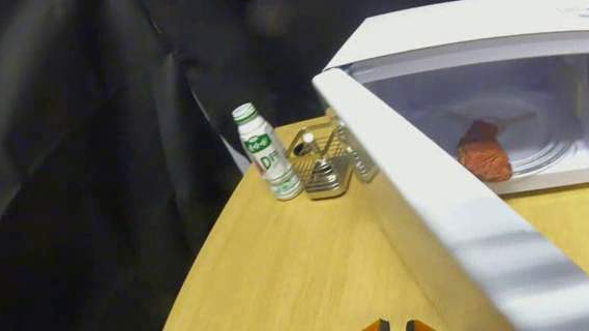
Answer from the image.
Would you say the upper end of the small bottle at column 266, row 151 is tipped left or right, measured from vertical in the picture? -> left
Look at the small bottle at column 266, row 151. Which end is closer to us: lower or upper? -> the upper end
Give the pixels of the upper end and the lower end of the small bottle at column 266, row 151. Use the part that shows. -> column 240, row 105 and column 293, row 197
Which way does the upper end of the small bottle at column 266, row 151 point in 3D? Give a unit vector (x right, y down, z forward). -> x=-0.43, y=-0.86, z=-0.29
